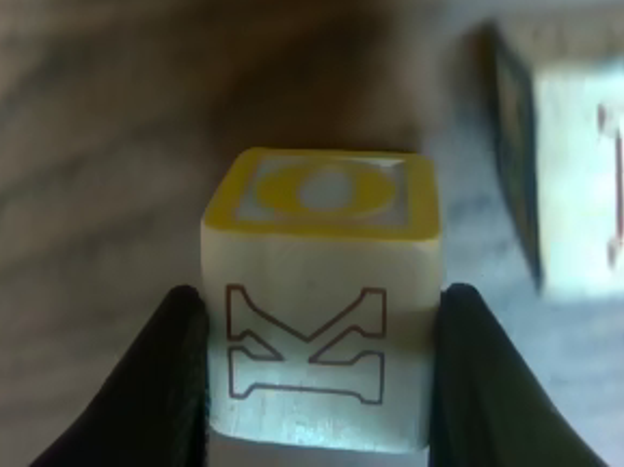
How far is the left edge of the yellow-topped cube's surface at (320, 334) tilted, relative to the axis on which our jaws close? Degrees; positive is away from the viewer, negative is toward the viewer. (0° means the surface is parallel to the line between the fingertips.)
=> 8
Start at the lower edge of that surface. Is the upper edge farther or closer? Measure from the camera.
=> closer
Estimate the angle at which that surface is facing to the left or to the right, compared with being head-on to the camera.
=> left by 9°
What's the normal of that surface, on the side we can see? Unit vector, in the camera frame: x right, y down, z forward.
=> (-0.14, 0.41, -0.90)
